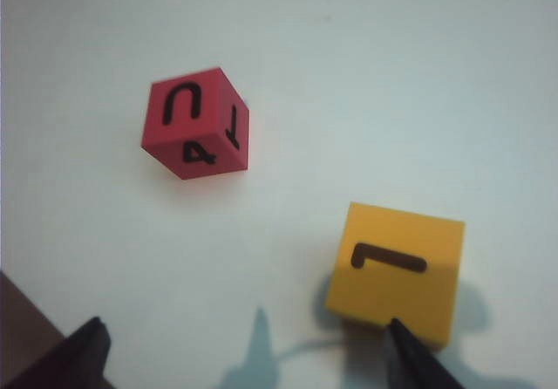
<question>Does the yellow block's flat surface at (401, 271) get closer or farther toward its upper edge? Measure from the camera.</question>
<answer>Farther</answer>
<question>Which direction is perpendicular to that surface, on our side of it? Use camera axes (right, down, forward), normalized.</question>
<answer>(-0.30, -0.39, -0.87)</answer>
